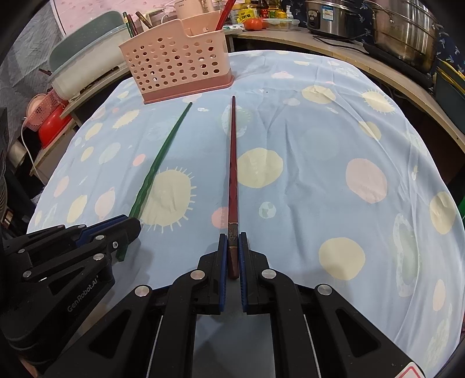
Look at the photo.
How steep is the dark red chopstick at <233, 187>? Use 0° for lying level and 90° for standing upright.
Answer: 2 degrees.
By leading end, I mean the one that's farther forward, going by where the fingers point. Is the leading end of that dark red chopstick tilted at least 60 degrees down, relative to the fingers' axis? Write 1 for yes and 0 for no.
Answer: 0
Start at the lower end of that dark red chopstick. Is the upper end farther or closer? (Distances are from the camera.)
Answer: Farther.
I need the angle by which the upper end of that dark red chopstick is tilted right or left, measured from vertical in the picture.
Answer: 0 degrees.
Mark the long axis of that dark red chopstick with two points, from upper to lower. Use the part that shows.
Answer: <233, 95> and <233, 279>
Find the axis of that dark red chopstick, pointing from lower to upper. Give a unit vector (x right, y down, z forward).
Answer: (0.00, -0.81, 0.59)
